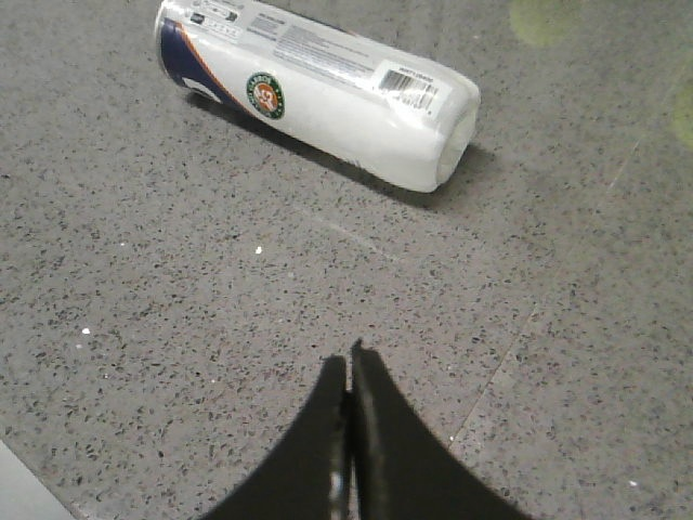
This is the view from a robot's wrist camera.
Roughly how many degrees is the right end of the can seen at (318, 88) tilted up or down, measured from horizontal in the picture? 22 degrees down
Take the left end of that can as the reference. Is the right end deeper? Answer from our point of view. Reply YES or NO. NO
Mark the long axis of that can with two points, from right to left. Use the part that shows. (466, 148) and (156, 21)
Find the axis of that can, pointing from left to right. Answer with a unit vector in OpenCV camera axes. (0.85, 0.44, -0.29)
